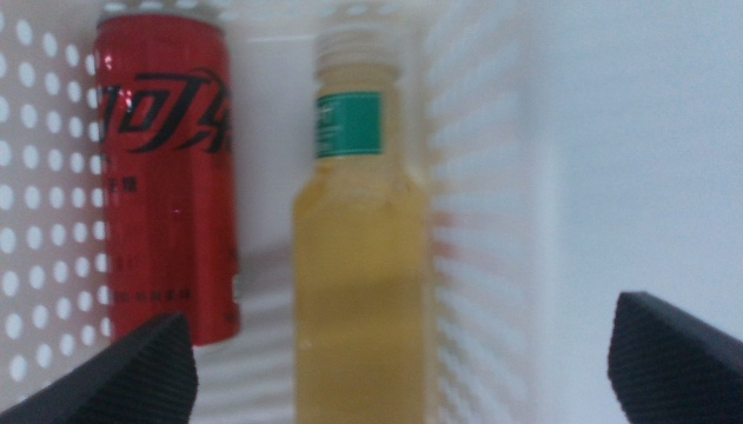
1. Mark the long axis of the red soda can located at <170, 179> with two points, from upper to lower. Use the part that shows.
<161, 2> and <178, 349>
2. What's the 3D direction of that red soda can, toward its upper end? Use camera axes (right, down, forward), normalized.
[-0.04, -1.00, -0.02]
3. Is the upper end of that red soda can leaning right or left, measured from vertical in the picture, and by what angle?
3° left.
